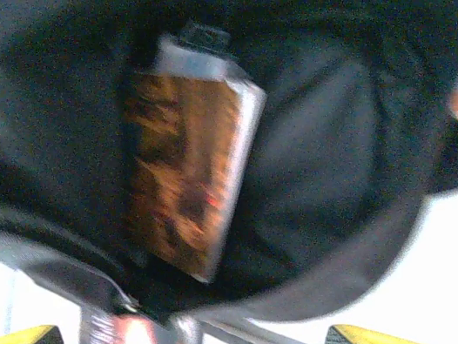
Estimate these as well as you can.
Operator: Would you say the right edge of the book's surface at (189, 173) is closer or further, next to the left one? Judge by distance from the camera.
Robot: Closer
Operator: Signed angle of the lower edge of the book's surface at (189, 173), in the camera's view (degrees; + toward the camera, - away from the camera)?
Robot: -5
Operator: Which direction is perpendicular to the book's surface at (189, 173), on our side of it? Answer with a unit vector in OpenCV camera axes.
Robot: (-0.53, 0.06, -0.85)
